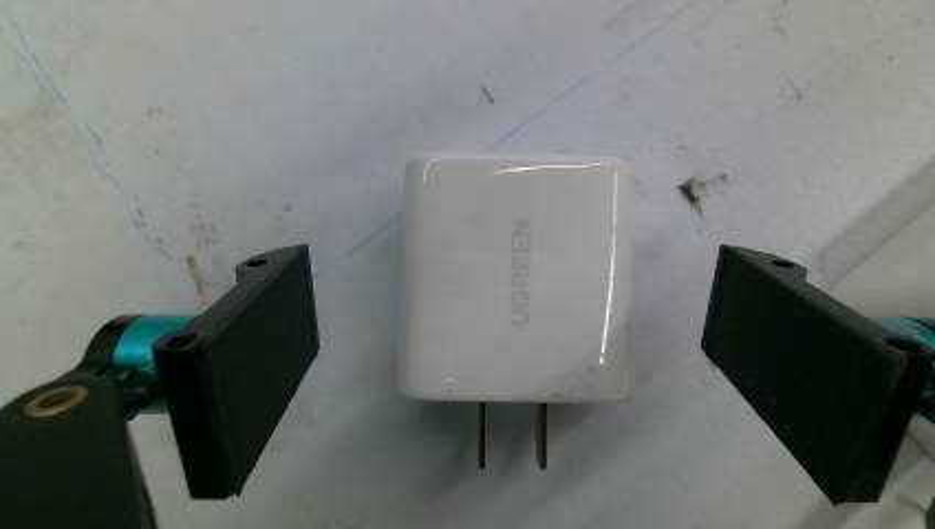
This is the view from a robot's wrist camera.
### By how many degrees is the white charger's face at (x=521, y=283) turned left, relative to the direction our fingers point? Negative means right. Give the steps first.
Normal (right, down, forward): (-0.01, -0.08, -1.00)
Fingers: (0.00, -0.30, 0.95)
Result: 1

